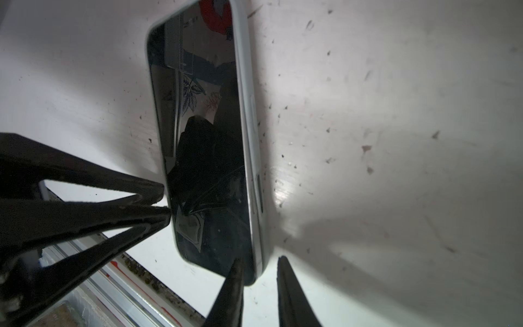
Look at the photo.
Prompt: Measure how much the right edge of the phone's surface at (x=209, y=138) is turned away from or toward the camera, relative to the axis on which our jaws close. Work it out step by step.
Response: Normal (right, down, forward): x=-0.44, y=0.21, z=-0.87
Line between the fingertips: x=1.00, y=0.00, z=0.01
Result: 27° toward

